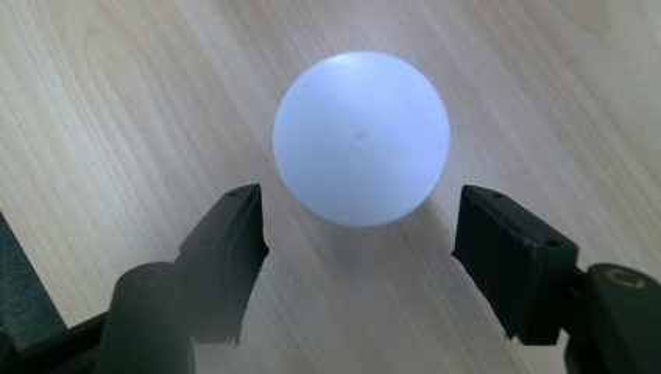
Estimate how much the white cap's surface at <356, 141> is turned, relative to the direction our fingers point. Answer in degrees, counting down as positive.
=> -16
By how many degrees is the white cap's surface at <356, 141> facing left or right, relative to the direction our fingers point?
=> 5 degrees left.
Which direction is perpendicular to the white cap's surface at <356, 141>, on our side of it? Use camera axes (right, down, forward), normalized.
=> (-0.07, 0.04, -1.00)
